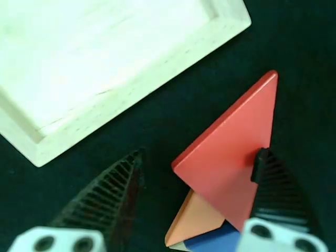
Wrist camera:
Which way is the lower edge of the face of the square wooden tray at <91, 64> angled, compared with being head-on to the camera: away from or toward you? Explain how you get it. Normal (right, down, forward): (0.07, 0.40, -0.91)
Result: Away
